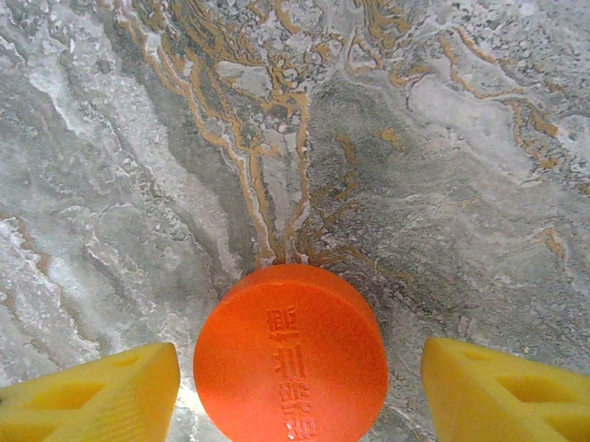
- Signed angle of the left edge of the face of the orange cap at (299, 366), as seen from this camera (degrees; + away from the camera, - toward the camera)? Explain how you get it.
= Normal (right, down, forward): (-0.09, 0.14, -0.99)
Result: 5
